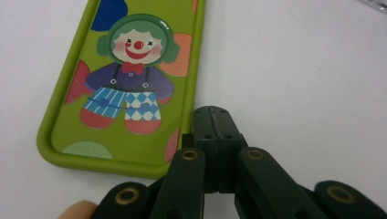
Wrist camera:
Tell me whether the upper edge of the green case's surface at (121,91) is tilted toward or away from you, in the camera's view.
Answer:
Away from me
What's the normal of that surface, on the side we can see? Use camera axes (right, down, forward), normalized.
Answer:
[0.02, -0.32, -0.95]
